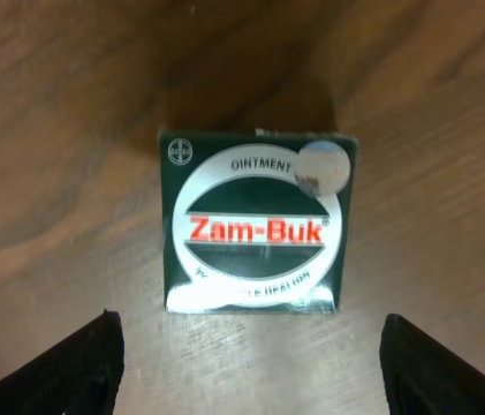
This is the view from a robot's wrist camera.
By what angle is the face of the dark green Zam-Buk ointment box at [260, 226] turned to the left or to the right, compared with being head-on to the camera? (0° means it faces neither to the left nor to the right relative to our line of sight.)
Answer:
Right by 4°
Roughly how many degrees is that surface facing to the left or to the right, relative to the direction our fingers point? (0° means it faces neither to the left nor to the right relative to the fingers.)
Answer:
Right by 3°
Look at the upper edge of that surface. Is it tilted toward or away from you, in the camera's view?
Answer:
Toward
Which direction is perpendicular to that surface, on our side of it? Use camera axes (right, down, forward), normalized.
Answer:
(0.02, 0.24, -0.97)
